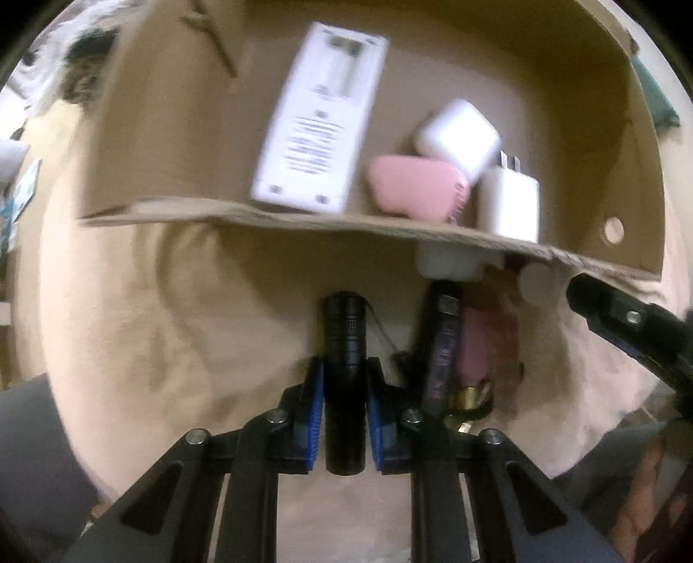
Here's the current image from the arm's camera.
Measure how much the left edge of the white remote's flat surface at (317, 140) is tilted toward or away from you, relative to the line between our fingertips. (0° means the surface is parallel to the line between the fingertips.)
9 degrees toward me

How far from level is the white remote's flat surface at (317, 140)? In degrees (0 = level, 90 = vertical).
16 degrees

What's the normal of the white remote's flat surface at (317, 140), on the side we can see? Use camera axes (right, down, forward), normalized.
[0.17, 0.16, -0.97]

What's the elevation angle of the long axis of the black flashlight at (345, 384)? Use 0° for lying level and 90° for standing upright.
11 degrees

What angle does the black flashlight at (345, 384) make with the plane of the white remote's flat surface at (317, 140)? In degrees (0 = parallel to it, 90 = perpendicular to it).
27 degrees

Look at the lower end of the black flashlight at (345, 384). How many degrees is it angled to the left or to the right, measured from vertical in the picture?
1 degree to the right

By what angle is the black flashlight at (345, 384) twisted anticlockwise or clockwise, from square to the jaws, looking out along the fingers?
2 degrees anticlockwise

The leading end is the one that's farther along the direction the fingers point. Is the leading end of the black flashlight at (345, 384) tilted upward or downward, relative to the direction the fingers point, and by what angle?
59 degrees upward

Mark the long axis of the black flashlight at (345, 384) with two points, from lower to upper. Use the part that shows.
(347, 475) and (343, 291)

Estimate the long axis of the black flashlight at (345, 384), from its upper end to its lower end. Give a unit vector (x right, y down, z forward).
[0.02, 0.95, -0.31]

